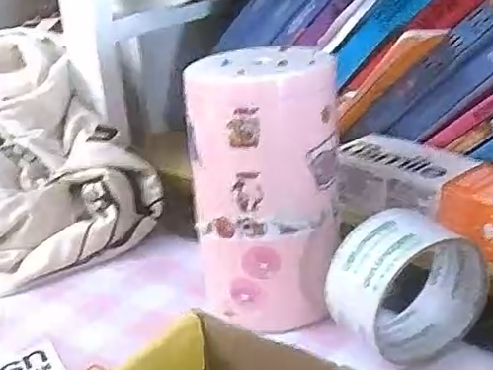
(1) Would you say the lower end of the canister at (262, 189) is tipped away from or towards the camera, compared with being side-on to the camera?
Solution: away
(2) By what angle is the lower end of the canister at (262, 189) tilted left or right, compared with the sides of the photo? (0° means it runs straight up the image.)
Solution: right by 3°
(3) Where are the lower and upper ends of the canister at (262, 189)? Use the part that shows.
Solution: (272, 334) and (255, 47)
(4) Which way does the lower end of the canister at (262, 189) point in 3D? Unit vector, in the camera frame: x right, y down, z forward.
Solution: (0.08, 0.93, 0.36)
